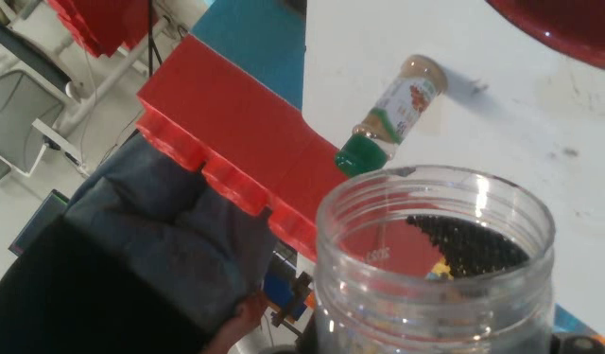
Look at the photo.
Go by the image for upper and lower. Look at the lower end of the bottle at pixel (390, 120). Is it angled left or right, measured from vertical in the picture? left
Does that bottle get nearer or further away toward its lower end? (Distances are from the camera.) nearer
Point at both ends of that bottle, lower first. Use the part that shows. (349, 176) and (433, 61)
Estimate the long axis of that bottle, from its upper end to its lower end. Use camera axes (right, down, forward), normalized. (-0.59, 0.78, -0.22)
